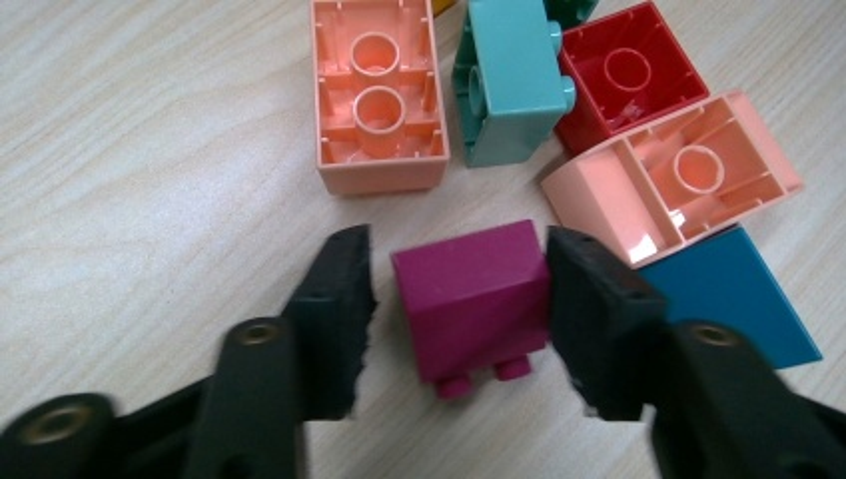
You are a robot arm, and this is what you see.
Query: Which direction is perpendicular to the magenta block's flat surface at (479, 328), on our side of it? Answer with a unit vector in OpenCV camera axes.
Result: [0.19, 0.46, -0.87]
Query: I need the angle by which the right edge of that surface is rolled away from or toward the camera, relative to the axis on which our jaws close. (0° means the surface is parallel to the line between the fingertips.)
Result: away from the camera by 11°
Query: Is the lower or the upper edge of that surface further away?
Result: the lower edge
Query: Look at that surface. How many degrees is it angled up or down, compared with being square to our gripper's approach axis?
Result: down by 11°
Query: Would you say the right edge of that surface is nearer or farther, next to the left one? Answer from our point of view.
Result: farther
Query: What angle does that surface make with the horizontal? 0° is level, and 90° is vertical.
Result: 41°
